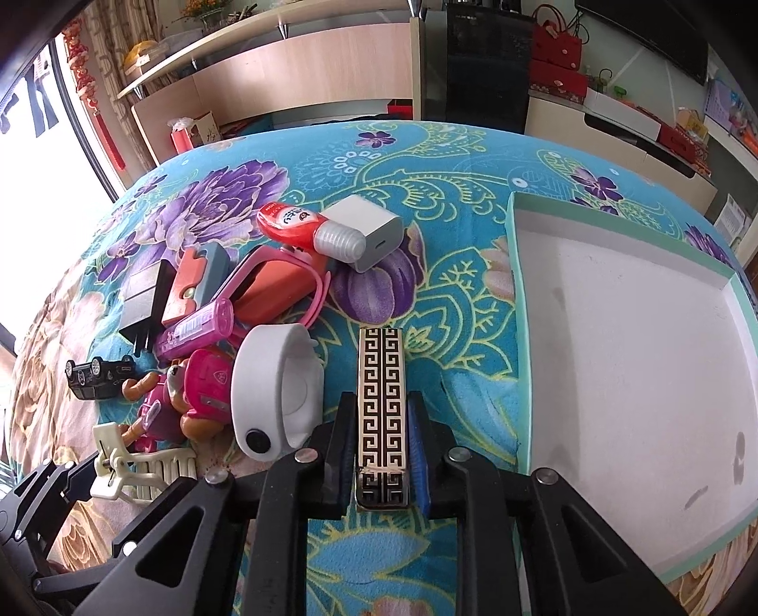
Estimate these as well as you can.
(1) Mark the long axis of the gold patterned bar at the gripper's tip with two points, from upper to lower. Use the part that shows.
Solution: (379, 328) and (384, 509)
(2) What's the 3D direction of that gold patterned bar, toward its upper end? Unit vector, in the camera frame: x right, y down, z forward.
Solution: [-0.03, -0.80, 0.60]
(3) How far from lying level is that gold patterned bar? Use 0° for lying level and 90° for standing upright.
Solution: 2°
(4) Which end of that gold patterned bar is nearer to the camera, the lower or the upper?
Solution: Lower
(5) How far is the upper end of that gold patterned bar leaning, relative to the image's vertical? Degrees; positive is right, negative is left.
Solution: -2
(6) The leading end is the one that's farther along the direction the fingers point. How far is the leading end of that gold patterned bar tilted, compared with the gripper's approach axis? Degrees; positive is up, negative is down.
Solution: 42
